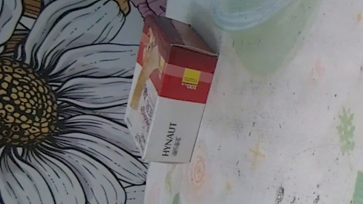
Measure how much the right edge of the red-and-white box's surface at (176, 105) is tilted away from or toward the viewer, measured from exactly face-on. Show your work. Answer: Normal (right, down, forward): x=0.22, y=0.37, z=-0.90
Result: Away from the viewer by 13°.
